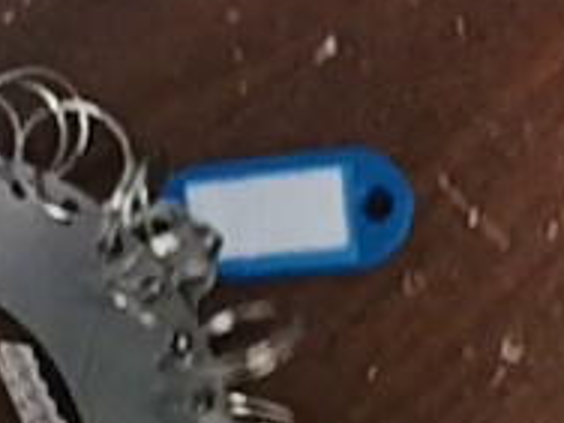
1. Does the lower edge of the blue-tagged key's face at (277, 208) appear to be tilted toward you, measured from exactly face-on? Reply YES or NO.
YES
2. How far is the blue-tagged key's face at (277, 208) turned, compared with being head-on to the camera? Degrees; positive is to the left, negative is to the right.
11
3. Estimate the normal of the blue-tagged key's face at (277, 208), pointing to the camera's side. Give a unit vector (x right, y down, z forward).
(-0.17, -0.28, -0.94)
